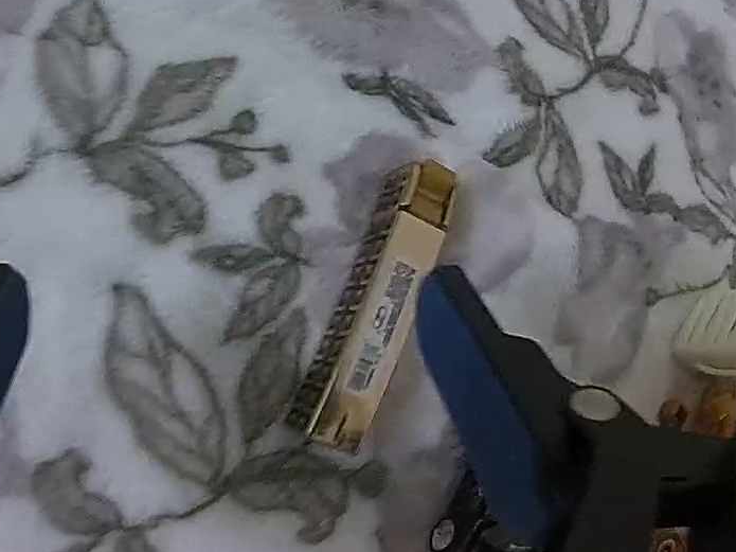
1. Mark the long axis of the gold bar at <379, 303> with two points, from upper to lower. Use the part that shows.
<433, 160> and <318, 442>
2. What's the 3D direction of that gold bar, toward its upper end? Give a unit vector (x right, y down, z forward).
[0.36, -0.90, 0.24]
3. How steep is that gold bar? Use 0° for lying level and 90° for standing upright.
1°.
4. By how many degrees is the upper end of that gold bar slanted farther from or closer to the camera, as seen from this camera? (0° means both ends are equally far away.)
Farther by 12°.
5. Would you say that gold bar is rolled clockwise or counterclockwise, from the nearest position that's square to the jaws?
CW.
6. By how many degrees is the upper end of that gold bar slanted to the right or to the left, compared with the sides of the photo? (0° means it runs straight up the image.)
Right by 22°.
